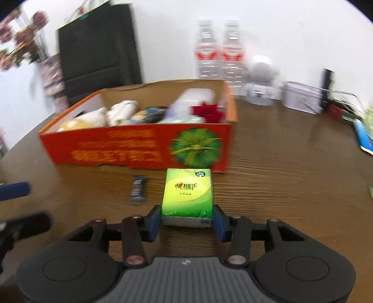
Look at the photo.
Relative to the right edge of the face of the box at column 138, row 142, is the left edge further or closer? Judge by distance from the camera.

further

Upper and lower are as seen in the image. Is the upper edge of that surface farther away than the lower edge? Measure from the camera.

no

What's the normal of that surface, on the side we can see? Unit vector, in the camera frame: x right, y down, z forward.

[-0.16, 0.62, -0.77]

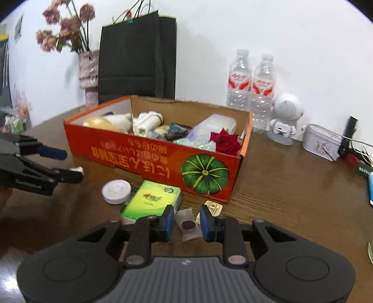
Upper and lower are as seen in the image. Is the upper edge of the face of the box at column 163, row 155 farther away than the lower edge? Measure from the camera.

no

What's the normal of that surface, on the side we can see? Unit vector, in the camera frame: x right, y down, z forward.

[-0.37, 0.47, -0.81]

